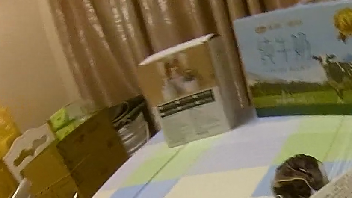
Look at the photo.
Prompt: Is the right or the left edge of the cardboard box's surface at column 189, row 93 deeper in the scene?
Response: left

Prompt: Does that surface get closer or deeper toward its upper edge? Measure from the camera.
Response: closer

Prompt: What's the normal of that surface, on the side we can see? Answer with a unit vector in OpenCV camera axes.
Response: (-0.31, 0.28, -0.91)

